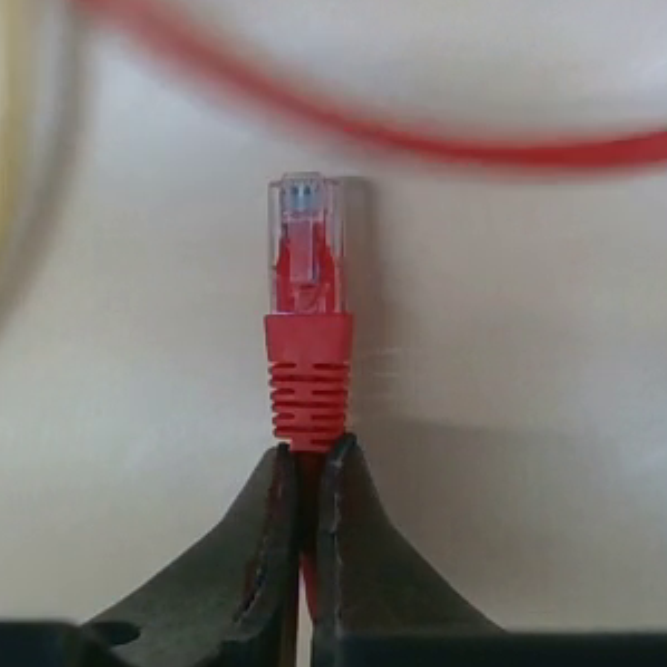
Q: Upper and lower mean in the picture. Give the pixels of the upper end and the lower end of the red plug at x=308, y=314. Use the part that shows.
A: x=304, y=175 and x=313, y=451
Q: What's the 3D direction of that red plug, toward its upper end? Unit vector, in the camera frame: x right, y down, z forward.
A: x=-0.03, y=-1.00, z=0.07
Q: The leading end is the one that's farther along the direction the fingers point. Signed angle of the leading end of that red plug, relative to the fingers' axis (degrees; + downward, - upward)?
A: -37
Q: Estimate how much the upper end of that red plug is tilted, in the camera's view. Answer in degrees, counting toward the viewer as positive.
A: -5
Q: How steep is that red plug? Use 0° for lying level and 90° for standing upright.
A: 15°.
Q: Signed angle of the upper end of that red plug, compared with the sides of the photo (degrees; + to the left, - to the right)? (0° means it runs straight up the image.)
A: 2
